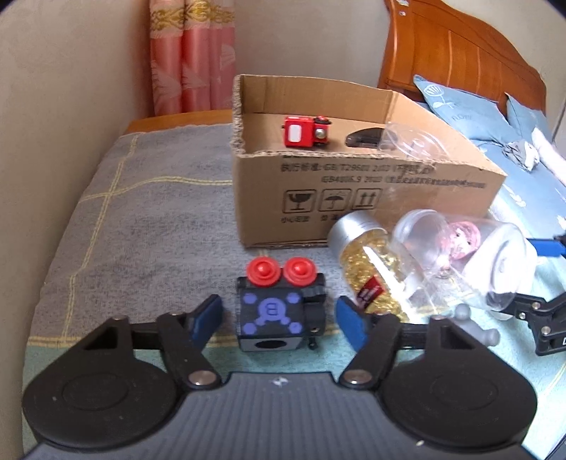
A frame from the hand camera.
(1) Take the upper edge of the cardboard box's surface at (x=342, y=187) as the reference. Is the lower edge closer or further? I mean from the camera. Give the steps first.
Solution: Normal (right, down, forward): x=0.17, y=0.71, z=-0.69
Result: Further
